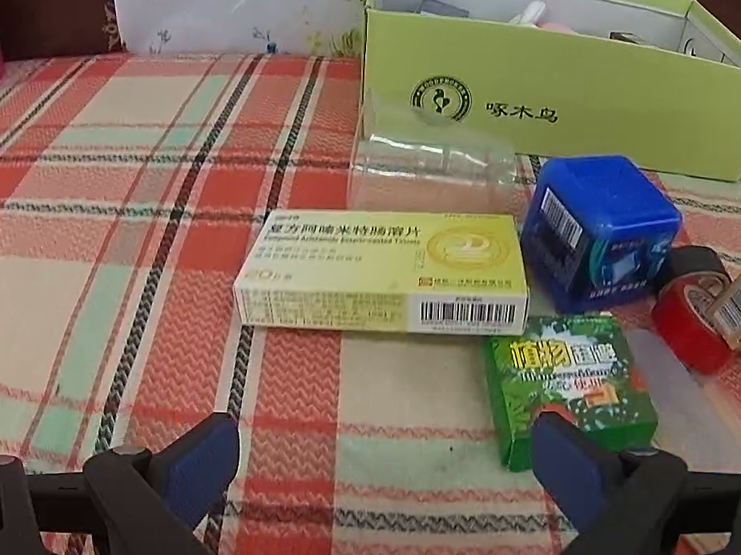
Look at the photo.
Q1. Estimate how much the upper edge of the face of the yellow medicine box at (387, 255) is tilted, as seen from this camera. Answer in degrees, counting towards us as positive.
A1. -56

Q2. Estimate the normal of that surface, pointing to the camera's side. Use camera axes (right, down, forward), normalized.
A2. (-0.06, -0.81, -0.58)

